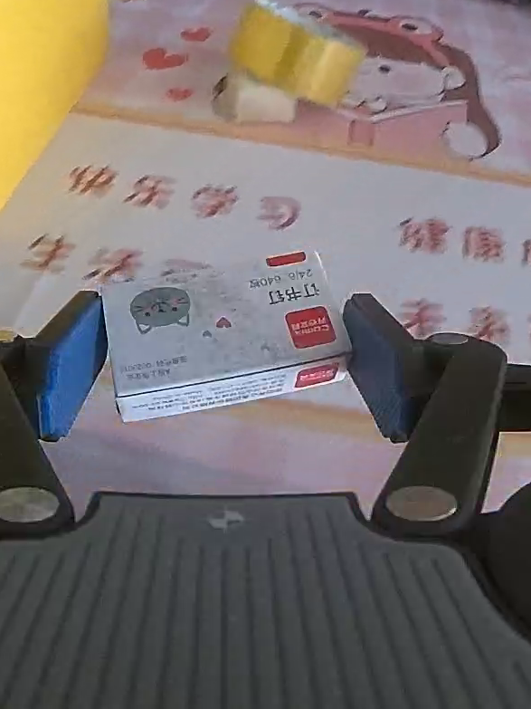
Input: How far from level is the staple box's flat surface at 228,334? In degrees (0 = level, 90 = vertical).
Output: 4°
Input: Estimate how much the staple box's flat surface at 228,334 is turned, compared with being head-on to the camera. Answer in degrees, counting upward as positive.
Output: 33
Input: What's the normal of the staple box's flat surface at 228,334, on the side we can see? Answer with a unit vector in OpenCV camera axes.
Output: [0.05, -0.52, -0.85]
